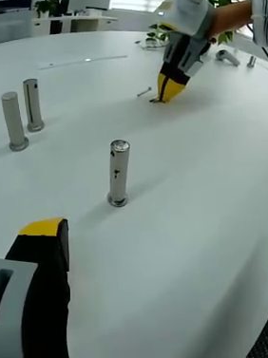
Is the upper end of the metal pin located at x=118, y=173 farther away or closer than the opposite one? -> closer
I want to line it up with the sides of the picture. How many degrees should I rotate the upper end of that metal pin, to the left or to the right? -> turn it left by 3°
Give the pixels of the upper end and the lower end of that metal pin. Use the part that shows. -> x=120, y=140 and x=117, y=206
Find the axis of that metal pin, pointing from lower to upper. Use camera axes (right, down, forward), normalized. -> [0.09, -0.67, -0.74]
